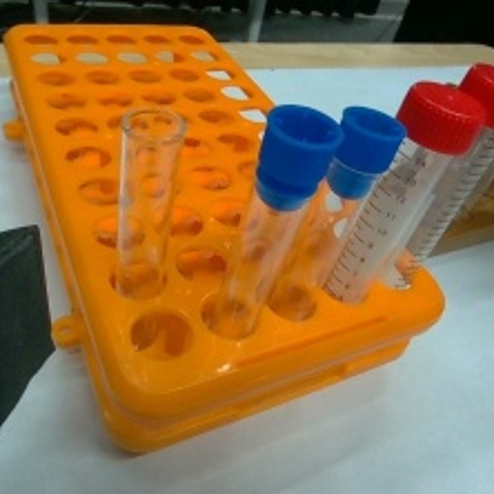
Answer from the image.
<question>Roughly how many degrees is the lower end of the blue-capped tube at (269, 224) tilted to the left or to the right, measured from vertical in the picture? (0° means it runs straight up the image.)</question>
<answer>21° to the left</answer>
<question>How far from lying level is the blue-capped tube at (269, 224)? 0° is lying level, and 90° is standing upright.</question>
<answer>83°</answer>
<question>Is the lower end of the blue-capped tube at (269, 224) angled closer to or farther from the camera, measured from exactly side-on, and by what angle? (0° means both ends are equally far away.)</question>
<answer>50° farther from the camera</answer>
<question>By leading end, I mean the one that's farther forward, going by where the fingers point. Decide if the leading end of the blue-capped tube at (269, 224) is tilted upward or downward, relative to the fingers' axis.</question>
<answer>downward</answer>
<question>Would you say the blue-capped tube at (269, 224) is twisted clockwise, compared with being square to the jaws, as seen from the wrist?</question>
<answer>yep</answer>
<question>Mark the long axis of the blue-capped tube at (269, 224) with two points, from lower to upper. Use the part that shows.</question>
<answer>(226, 337) and (313, 109)</answer>
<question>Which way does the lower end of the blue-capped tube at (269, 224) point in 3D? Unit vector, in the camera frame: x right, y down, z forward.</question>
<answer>[-0.21, 0.61, 0.76]</answer>
